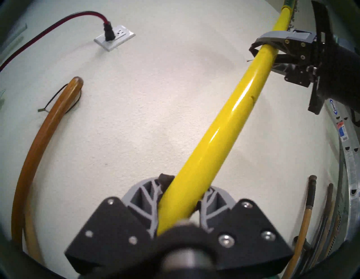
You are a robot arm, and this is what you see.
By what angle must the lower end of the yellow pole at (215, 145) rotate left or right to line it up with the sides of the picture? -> turn it 31 deg right
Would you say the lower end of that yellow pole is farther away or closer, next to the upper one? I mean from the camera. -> closer
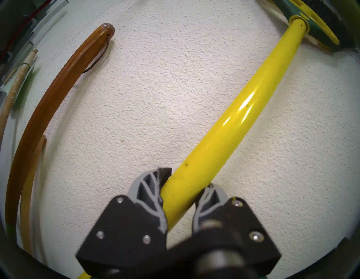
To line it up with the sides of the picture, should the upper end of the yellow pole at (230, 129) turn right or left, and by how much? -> turn it 35 deg left
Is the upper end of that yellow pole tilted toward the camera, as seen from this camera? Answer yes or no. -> no
